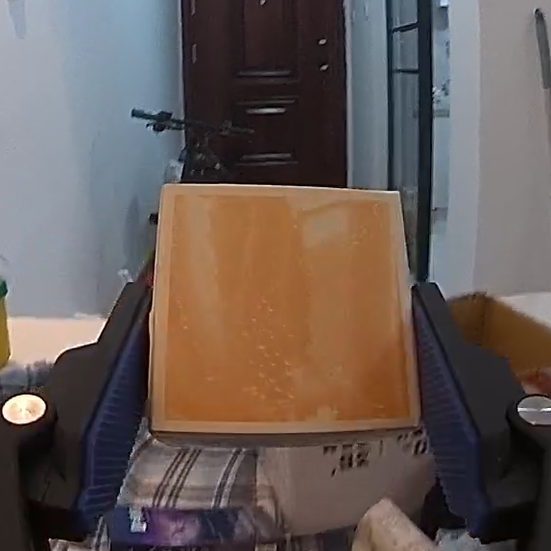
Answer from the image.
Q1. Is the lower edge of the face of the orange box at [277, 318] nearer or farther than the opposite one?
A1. Nearer.

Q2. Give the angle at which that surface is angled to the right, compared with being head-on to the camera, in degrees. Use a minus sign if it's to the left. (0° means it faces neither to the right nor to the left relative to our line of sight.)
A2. 7

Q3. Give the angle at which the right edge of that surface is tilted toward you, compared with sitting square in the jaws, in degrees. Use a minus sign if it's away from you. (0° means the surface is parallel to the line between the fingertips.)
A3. -7

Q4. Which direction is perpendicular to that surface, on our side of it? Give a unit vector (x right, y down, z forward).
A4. [0.12, -0.32, -0.94]

